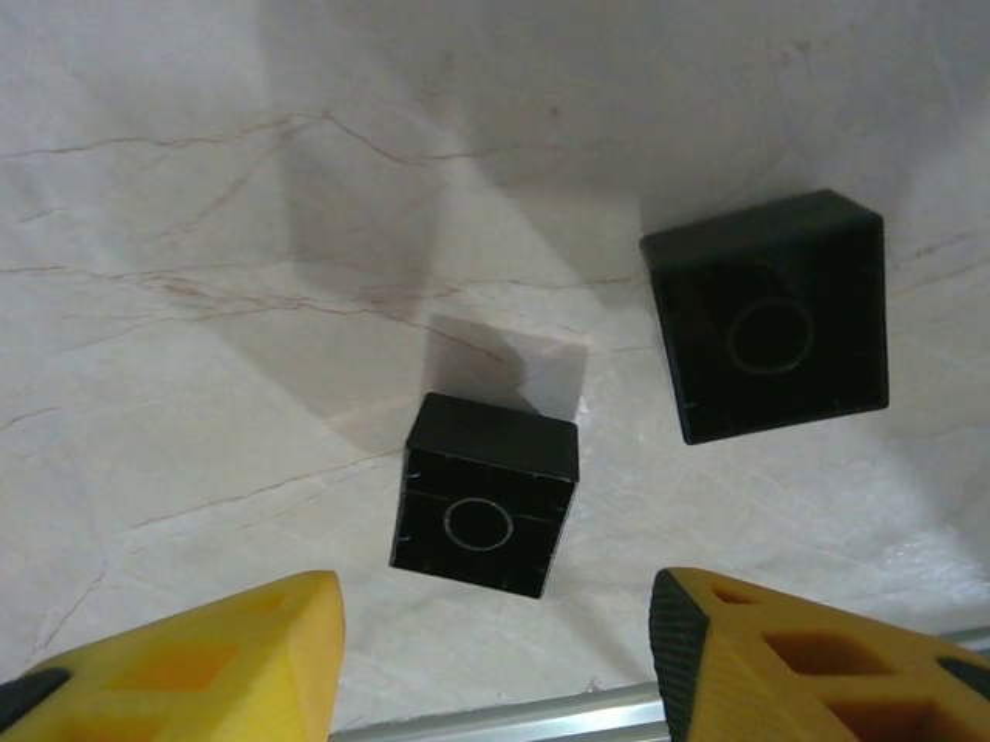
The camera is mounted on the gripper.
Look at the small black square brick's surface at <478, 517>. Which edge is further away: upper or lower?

The lower edge.

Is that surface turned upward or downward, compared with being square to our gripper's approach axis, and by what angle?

Downward by 1°.

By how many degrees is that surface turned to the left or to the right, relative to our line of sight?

To the left by 9°.

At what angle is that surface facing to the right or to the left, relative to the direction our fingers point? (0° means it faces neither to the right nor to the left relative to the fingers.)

To the left by 6°.

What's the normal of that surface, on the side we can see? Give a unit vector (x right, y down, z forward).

[-0.10, 0.45, -0.89]

